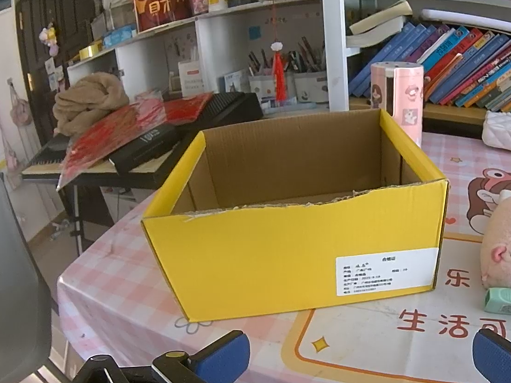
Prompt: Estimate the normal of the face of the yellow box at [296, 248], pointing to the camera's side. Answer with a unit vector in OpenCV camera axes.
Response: (-0.07, 0.47, -0.88)

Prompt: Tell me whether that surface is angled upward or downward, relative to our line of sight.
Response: Down

